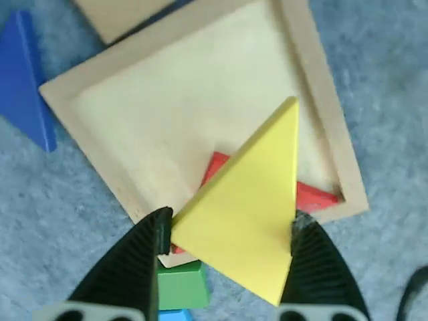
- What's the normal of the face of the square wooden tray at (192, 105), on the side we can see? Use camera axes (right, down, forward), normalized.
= (-0.09, 0.45, -0.89)
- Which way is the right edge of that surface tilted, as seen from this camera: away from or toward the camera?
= Toward
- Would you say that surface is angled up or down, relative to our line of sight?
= Down
